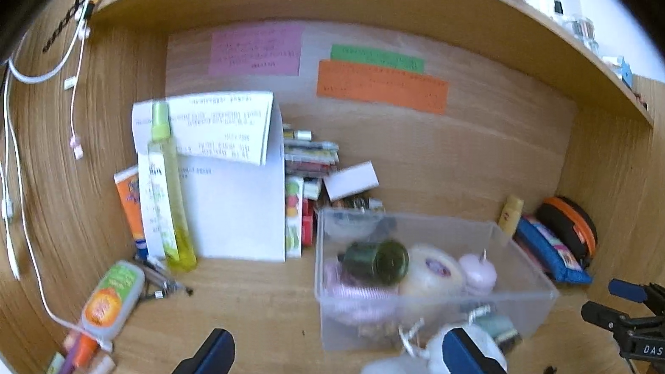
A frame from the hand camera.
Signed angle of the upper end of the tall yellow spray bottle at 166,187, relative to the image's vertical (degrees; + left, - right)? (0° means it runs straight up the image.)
8
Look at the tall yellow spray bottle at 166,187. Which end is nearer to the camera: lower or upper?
upper
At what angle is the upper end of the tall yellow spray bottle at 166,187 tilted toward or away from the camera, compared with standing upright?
away by 3°
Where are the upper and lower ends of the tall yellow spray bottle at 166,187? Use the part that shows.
160,100 and 184,272
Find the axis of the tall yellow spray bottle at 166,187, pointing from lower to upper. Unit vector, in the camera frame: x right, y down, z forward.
x=0.07, y=-0.96, z=-0.27
